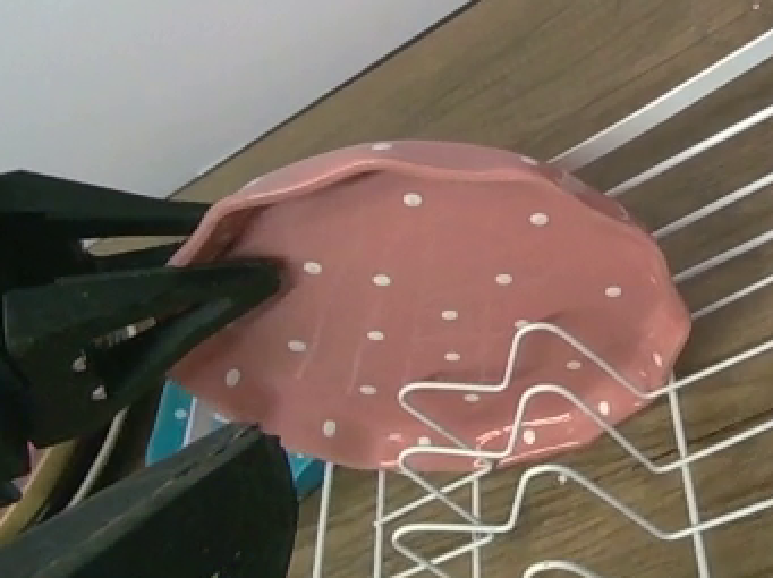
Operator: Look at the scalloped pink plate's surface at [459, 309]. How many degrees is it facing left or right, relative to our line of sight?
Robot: 8 degrees left
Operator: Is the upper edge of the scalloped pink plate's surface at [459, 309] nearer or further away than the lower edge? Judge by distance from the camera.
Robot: nearer
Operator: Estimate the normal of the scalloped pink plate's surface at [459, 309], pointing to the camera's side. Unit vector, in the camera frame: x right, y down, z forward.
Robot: x=-0.15, y=0.74, z=-0.66
